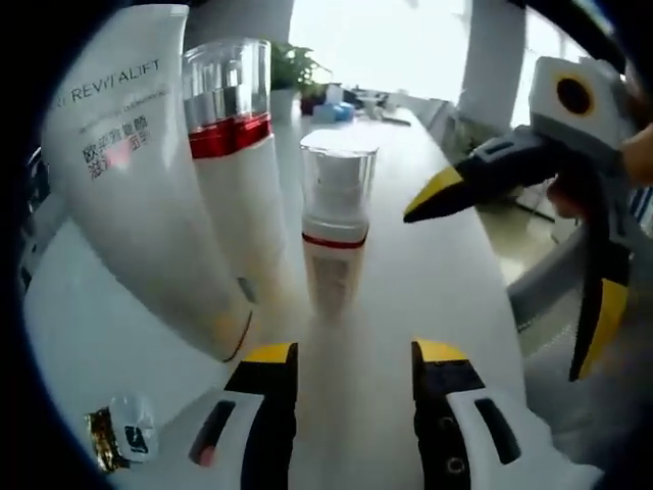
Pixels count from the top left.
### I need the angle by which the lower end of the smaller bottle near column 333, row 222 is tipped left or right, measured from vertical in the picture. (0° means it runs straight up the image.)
Left by 3 deg

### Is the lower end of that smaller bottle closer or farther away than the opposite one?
Farther away

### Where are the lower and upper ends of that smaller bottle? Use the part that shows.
column 330, row 316 and column 339, row 128

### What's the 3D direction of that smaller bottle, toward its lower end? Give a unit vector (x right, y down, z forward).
x=-0.02, y=0.80, z=0.60

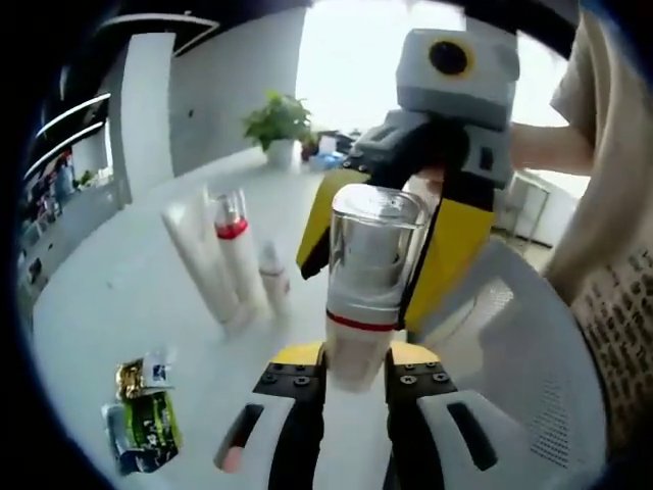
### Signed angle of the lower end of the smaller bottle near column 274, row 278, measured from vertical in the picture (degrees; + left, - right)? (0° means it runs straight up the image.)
-14

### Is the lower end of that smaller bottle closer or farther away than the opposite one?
Farther away

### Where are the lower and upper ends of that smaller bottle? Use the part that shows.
column 283, row 315 and column 265, row 241

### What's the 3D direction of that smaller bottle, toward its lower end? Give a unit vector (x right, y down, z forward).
x=0.04, y=0.86, z=0.51

